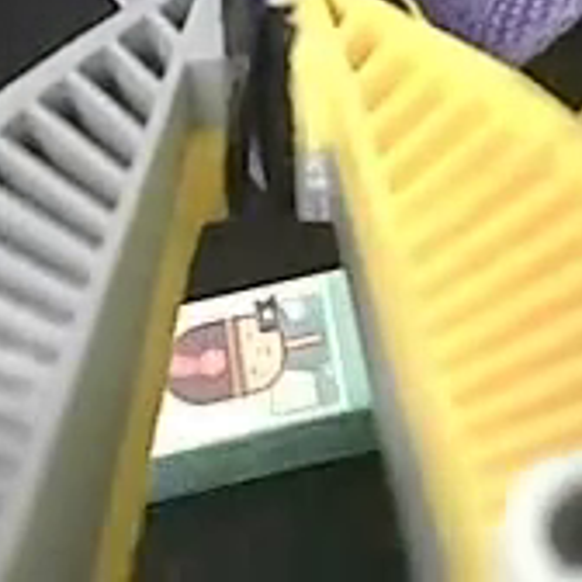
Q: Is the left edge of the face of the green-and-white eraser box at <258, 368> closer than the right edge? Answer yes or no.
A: no
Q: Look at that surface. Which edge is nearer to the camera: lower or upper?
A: lower
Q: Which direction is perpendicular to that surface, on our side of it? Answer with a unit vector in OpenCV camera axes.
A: (-0.16, -0.36, -0.92)
